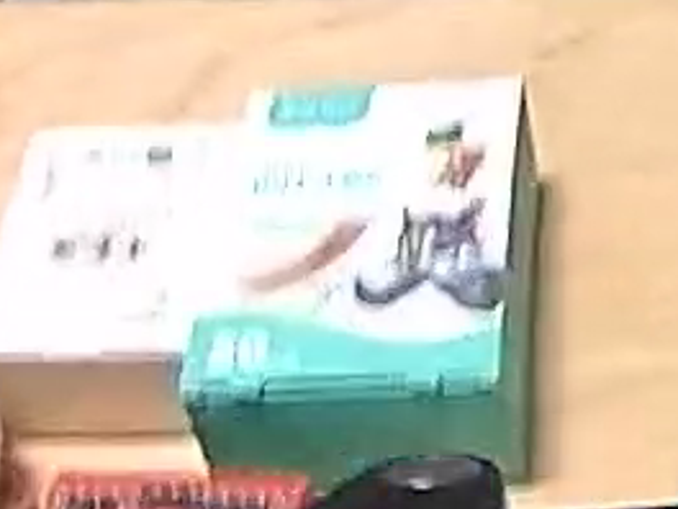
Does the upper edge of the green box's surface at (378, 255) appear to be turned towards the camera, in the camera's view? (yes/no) no
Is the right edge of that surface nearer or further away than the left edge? nearer
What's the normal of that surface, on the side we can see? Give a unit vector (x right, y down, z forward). x=-0.19, y=-0.77, z=-0.61
